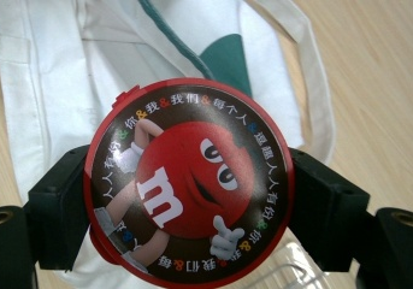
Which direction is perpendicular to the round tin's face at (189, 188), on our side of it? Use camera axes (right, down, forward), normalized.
[0.20, 0.04, -0.98]
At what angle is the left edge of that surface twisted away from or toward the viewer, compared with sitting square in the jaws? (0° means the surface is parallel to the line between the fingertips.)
toward the viewer by 1°
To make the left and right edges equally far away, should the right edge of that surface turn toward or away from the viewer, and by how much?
turn it toward the viewer by 8°
